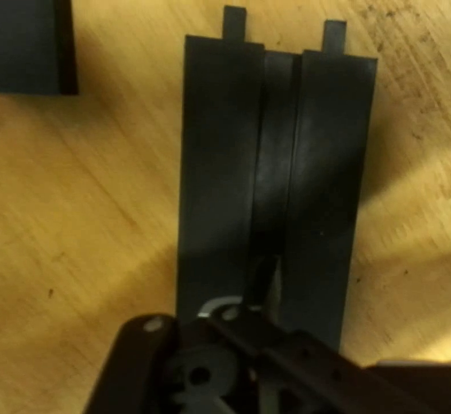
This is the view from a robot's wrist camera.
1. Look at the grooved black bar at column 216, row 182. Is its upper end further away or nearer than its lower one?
Nearer.
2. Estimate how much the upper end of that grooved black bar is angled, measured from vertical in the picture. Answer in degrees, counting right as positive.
3
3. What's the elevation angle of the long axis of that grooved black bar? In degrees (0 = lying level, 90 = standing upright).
1°.
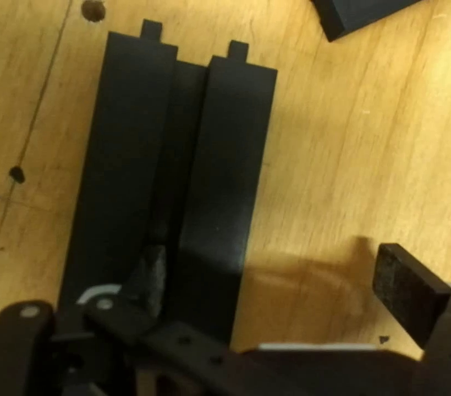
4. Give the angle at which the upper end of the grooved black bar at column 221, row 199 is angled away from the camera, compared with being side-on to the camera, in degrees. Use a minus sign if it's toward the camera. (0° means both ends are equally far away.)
3
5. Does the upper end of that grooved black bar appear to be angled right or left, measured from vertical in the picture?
Right.
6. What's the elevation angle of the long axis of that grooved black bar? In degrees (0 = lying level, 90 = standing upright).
1°.
